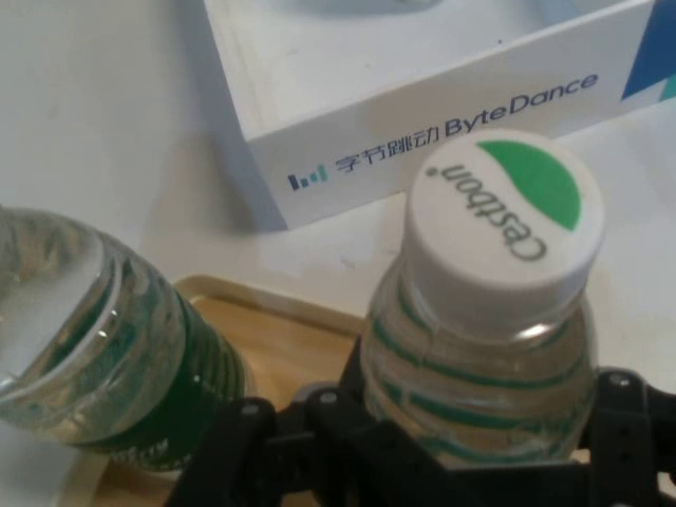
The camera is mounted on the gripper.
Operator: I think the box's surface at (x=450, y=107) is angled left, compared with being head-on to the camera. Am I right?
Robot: no
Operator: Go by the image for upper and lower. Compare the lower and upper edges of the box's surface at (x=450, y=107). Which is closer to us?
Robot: upper
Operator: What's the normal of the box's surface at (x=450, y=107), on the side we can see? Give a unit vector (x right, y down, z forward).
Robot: (0.30, 0.83, -0.48)
